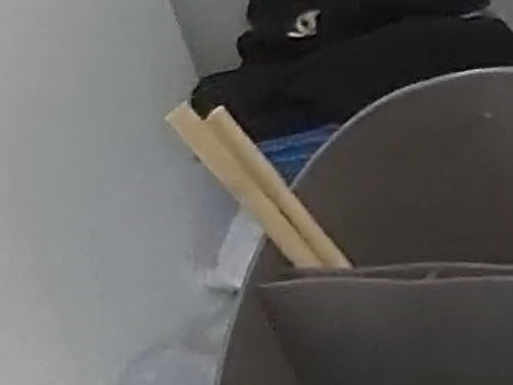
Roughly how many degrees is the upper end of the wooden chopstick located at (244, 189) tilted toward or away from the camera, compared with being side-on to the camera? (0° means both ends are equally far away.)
Away by 5°

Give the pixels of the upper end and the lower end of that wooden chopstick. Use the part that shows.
(173, 108) and (316, 271)

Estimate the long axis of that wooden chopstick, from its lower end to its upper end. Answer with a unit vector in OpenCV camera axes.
x=-0.66, y=-0.74, z=0.07

